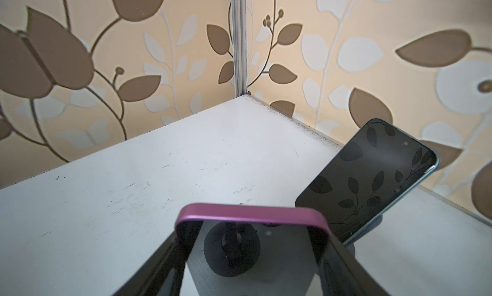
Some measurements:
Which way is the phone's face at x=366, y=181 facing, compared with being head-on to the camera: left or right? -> Left
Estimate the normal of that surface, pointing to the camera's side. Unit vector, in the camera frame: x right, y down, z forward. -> (-0.77, -0.26, -0.58)
